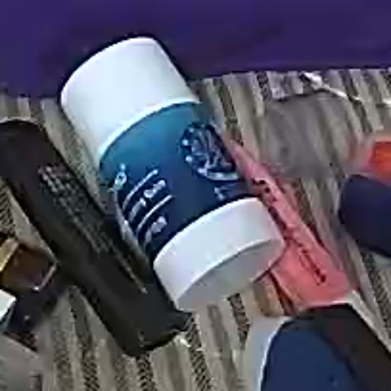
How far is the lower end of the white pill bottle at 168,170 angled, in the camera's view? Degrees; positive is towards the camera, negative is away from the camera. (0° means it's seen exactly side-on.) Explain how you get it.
Ends: lower 236,290; upper 98,51
Axis, upper to lower (right, down, forward): (0.49, 0.81, -0.32)
Result: 21
